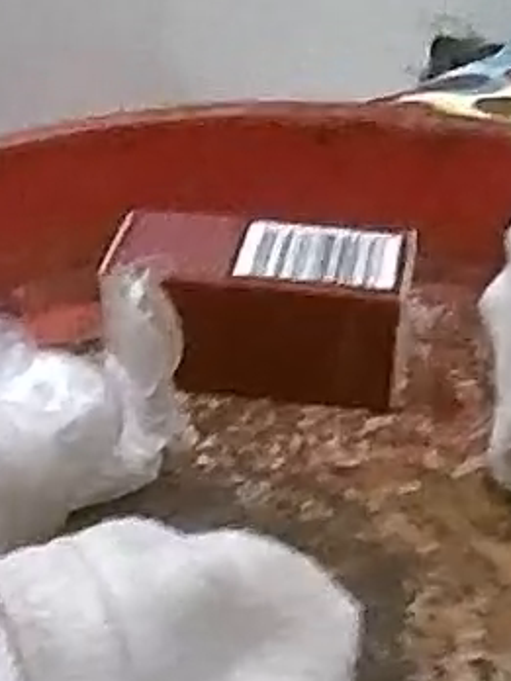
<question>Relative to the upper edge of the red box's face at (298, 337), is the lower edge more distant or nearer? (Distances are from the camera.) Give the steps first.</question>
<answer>Normal (right, down, forward): [-0.13, 0.52, -0.84]
Result: More distant.</answer>
